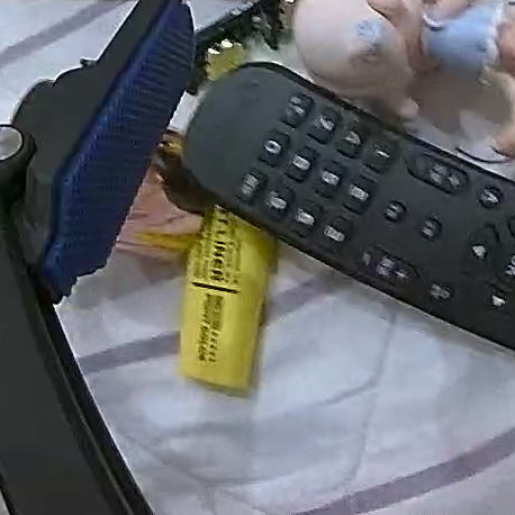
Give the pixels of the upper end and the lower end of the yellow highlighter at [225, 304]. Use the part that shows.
[240, 216] and [211, 392]
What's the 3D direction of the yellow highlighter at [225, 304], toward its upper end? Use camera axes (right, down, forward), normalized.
(0.18, -0.98, -0.03)
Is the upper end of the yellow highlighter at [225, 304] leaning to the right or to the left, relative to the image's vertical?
Right.
